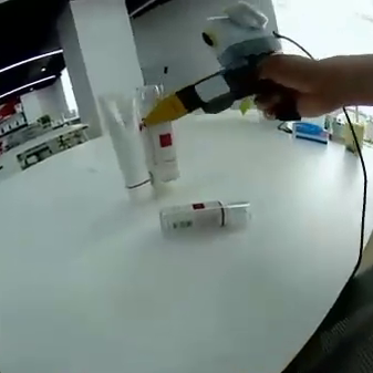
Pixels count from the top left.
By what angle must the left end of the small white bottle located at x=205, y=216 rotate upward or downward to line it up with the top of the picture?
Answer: Turn it upward by 4 deg
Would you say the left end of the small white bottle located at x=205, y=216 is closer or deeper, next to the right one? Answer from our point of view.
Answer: Closer
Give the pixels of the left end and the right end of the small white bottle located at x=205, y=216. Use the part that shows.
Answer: x=160, y=221 and x=250, y=214
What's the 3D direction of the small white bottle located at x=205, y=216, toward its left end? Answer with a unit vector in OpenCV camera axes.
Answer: x=-0.99, y=0.10, z=-0.07
